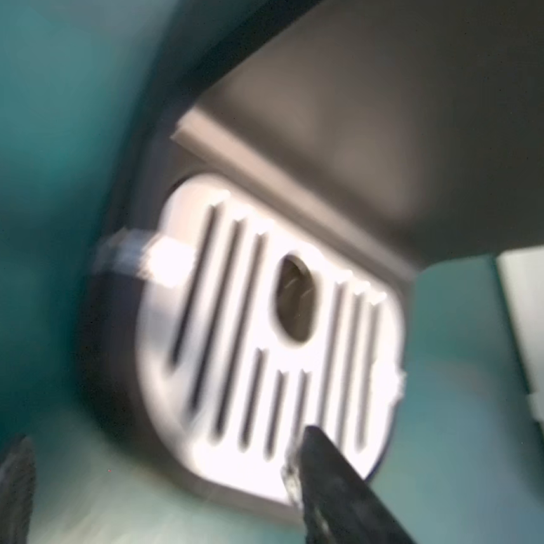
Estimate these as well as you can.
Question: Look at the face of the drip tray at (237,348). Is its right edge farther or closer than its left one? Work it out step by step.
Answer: Normal (right, down, forward): x=0.66, y=-0.01, z=-0.75
Result: farther

